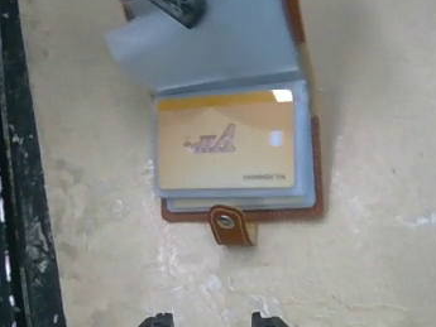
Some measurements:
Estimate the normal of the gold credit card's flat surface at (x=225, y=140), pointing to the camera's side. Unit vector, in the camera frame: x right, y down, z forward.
[-0.35, -0.07, -0.93]
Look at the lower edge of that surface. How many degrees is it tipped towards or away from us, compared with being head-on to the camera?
7° towards us
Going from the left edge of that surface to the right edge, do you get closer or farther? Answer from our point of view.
Closer
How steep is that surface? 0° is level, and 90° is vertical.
18°
